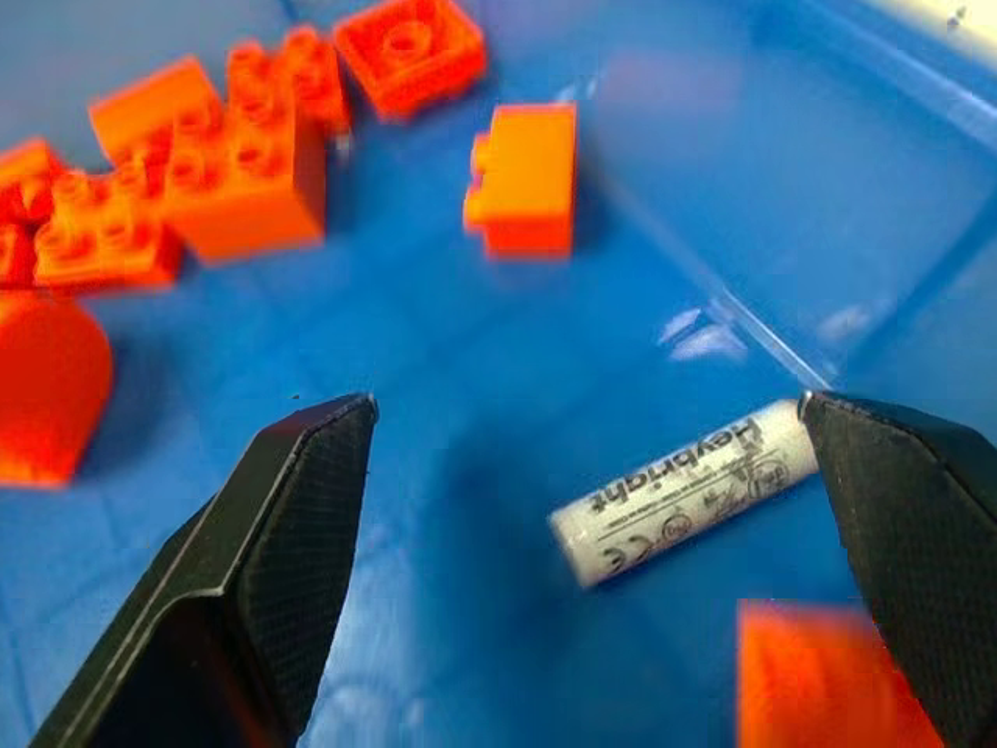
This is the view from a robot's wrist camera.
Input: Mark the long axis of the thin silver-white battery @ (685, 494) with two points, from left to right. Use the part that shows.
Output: (565, 554) and (813, 429)
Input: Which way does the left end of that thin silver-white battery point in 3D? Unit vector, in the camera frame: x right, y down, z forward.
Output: [-0.90, 0.40, -0.14]
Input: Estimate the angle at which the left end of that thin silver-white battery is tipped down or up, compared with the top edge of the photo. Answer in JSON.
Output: {"direction": "down", "degrees": 27}
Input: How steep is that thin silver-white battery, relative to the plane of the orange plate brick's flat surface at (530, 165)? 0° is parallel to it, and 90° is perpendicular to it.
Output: 1°
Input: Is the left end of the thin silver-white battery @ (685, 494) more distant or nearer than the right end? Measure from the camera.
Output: Nearer
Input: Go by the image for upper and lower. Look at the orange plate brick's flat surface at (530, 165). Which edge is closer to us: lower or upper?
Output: Lower
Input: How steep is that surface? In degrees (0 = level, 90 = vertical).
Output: 4°
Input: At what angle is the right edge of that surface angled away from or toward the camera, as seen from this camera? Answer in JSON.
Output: {"direction": "toward", "degrees": 2}
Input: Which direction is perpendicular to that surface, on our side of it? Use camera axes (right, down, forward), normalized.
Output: [-0.06, -0.40, -0.91]
